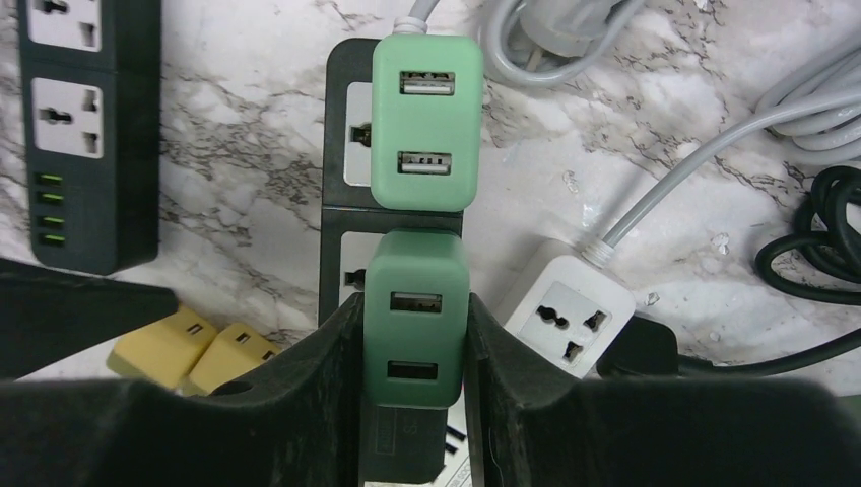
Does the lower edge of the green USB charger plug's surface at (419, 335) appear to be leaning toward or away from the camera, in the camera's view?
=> away
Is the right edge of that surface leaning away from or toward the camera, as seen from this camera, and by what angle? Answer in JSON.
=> {"direction": "toward", "degrees": 5}
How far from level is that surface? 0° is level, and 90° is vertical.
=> 3°
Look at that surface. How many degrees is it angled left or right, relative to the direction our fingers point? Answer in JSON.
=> {"direction": "left", "degrees": 3}
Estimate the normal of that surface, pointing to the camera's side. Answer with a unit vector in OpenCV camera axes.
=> [-0.05, 0.17, -0.98]
